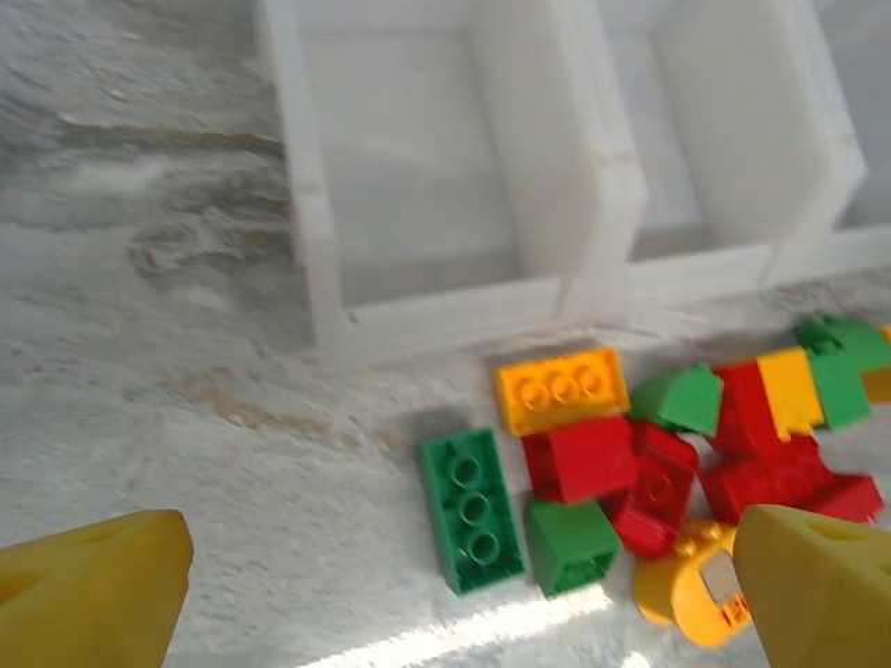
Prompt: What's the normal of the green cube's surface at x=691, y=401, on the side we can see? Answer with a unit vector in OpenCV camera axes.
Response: (0.24, -0.20, -0.95)

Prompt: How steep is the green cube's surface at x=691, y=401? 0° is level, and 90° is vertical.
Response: 2°.

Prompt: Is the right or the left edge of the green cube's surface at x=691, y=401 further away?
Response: Right.

